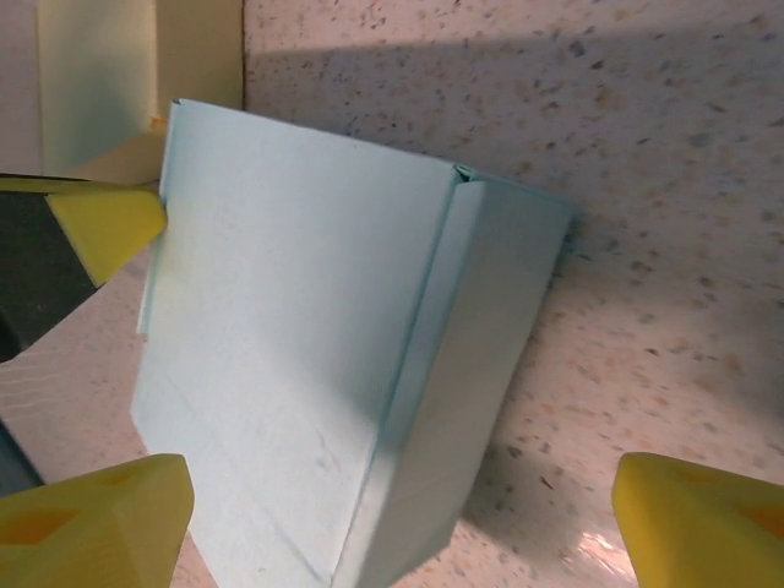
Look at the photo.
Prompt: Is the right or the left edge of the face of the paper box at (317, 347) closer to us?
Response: right

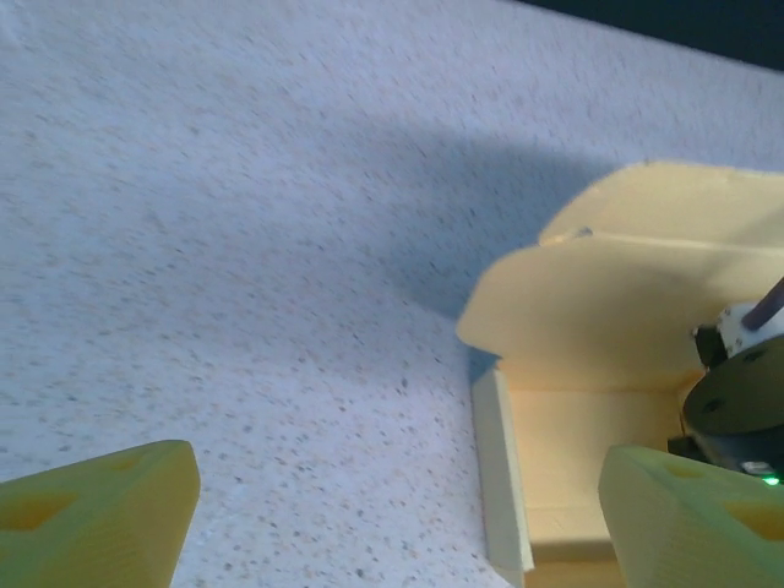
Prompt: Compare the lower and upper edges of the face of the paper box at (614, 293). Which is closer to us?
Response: upper

